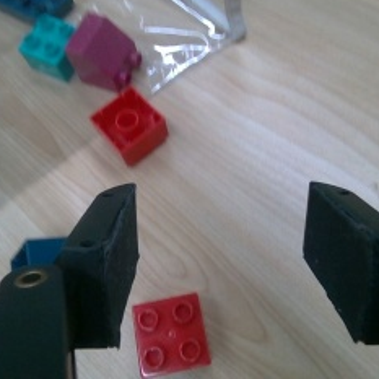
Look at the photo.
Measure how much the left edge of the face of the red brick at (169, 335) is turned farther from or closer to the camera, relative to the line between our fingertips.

3° farther

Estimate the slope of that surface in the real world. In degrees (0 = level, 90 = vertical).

2°

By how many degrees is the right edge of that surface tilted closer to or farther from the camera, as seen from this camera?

5° closer

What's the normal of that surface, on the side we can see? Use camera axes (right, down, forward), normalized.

(-0.04, -0.35, -0.94)

